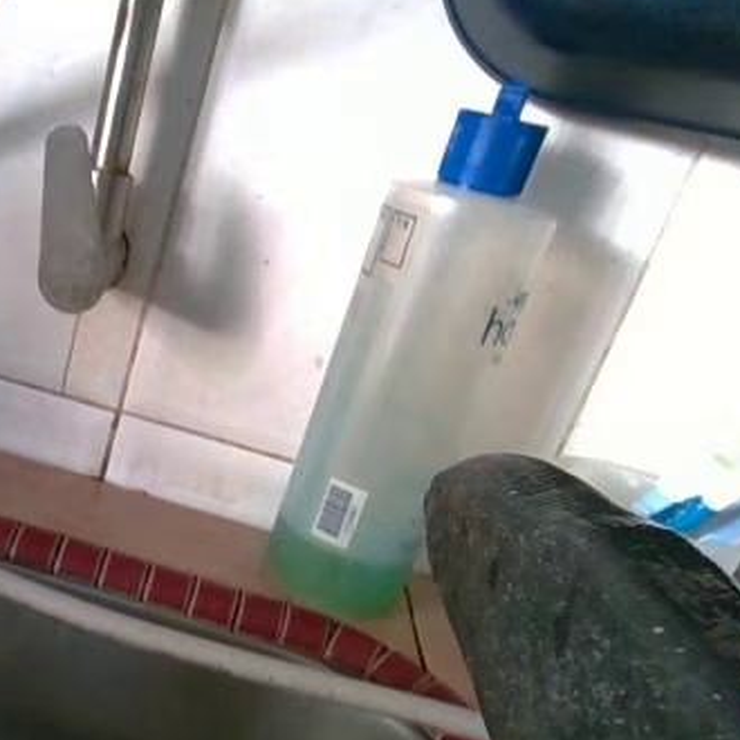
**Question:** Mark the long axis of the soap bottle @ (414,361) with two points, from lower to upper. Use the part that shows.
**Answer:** (318,608) and (519,85)

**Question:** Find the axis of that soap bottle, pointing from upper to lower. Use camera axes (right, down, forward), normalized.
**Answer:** [-0.32, 0.93, 0.17]

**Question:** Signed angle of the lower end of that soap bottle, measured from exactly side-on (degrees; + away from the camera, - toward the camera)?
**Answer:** 9

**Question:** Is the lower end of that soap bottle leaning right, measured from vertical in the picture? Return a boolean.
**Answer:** False

